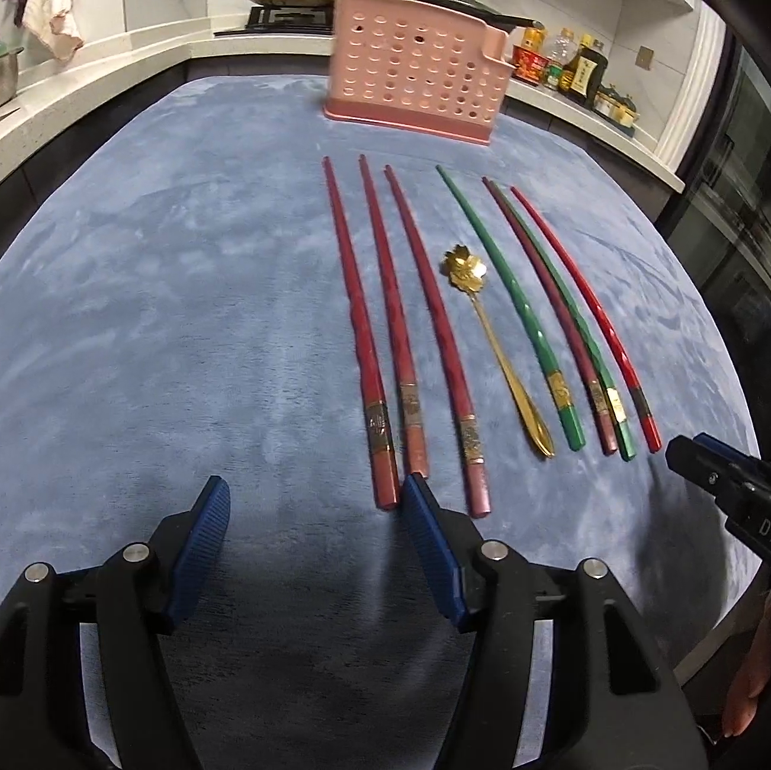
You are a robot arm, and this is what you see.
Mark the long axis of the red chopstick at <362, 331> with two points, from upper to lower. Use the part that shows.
<325, 157> and <389, 508>
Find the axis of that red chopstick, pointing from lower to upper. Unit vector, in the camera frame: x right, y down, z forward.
[-0.16, -0.88, 0.45]
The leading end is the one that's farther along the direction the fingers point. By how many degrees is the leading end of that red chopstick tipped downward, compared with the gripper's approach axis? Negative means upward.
-46
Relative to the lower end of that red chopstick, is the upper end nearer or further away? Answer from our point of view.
further away
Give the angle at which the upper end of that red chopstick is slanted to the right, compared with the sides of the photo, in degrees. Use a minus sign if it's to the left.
-10
